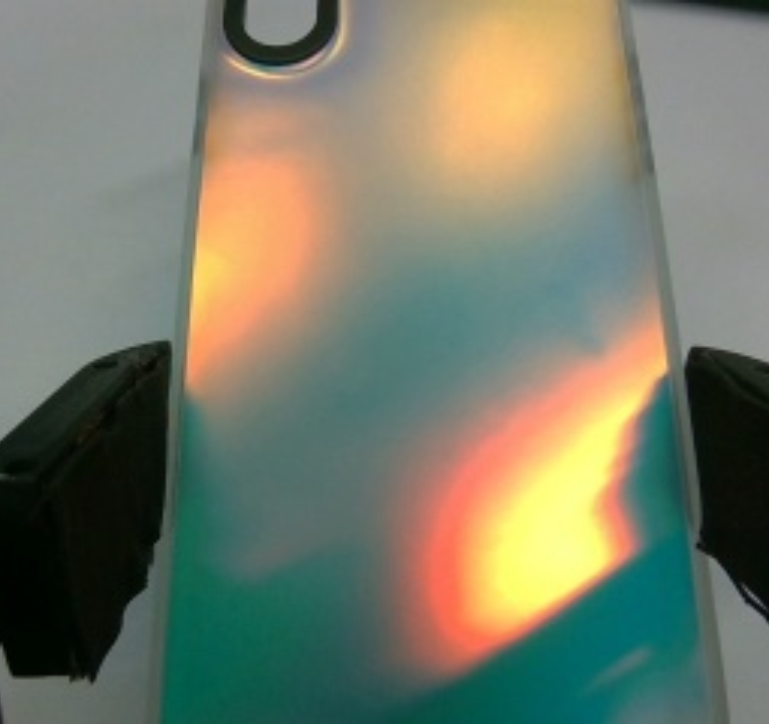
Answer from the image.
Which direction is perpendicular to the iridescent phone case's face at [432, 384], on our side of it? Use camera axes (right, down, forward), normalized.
(0.04, -0.28, -0.96)

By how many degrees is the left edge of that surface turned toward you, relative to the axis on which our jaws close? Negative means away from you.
0

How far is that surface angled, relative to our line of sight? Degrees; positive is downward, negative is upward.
-14

